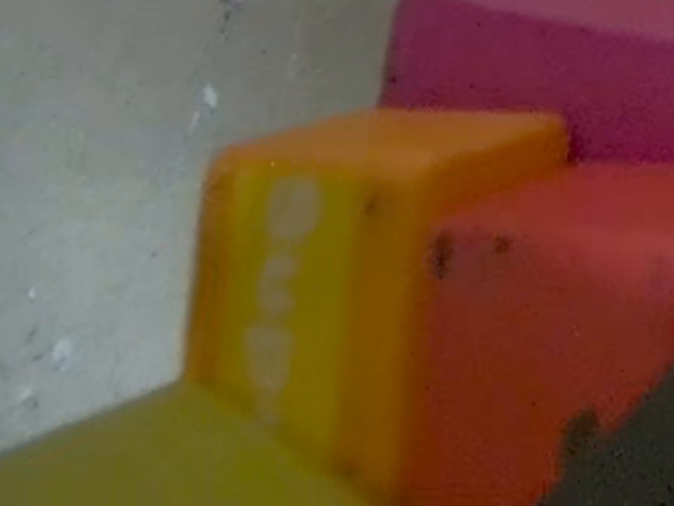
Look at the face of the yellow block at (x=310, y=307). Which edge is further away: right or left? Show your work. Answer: Normal (right, down, forward): (-0.82, 0.16, -0.54)
Result: Left
